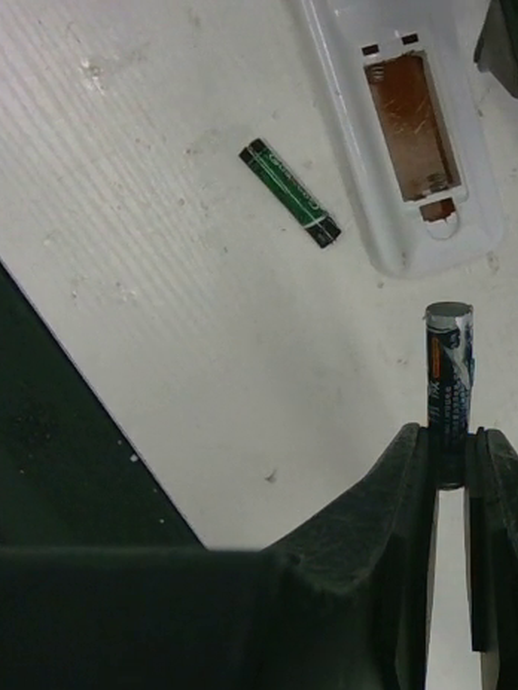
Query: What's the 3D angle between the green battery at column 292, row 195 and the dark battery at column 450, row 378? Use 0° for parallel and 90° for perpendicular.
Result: 39 deg.
